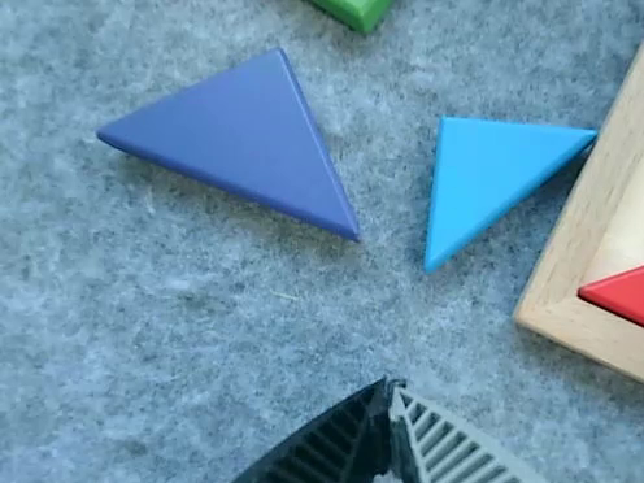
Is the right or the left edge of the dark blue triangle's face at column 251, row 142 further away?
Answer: left
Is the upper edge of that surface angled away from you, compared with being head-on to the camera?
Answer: yes
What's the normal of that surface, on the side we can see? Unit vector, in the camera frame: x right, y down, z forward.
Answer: (-0.19, -0.21, -0.96)
